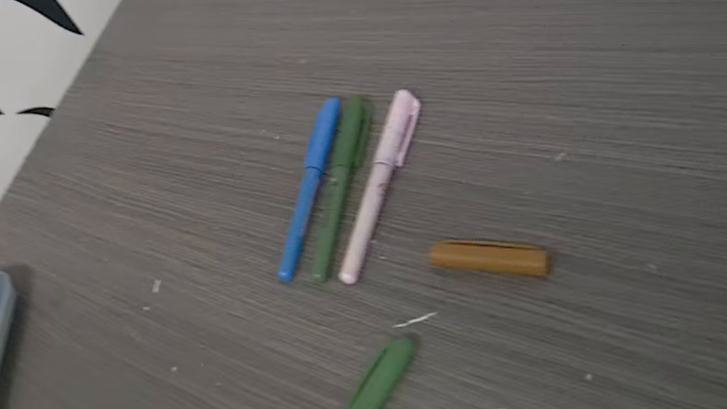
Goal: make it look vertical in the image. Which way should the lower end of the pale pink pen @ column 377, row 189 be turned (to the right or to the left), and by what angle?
Turn it 19 deg right
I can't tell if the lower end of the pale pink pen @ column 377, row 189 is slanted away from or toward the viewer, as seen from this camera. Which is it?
Toward
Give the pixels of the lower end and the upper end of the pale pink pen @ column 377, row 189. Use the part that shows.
column 344, row 283 and column 411, row 91
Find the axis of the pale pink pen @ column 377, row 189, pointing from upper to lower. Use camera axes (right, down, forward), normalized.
[-0.30, 0.85, -0.43]
